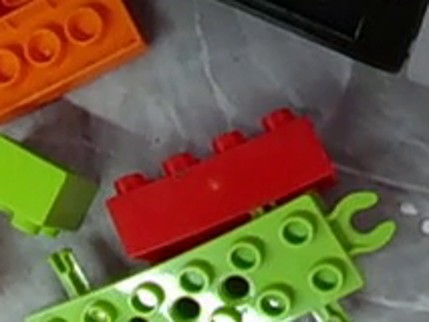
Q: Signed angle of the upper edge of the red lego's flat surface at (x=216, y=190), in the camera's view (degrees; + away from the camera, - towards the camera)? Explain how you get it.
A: Normal (right, down, forward): [-0.16, -0.14, -0.98]
Result: 6
